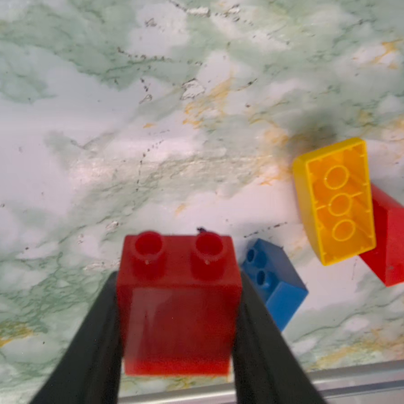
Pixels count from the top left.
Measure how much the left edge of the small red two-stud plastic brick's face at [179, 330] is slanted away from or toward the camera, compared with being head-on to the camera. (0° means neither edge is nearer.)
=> toward by 5°
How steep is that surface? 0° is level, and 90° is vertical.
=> 6°
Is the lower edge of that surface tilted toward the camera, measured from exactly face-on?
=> no
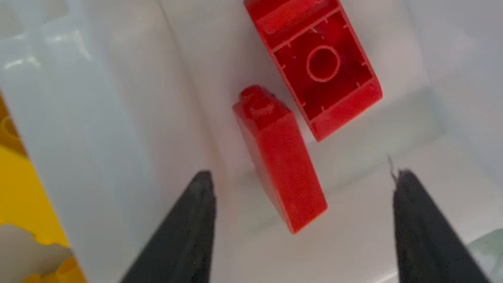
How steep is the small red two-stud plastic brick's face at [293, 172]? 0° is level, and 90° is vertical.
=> 7°
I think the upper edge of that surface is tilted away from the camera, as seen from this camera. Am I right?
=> no
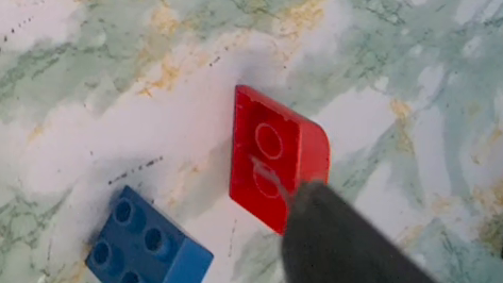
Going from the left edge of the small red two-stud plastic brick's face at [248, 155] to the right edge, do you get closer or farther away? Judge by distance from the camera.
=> closer
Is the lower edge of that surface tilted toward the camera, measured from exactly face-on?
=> no
